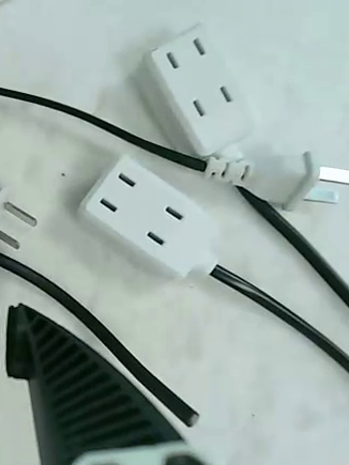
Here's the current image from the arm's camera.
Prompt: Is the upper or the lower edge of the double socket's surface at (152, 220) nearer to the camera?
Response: Lower

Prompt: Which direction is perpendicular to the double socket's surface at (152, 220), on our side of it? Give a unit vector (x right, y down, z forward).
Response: [0.28, -0.21, -0.94]

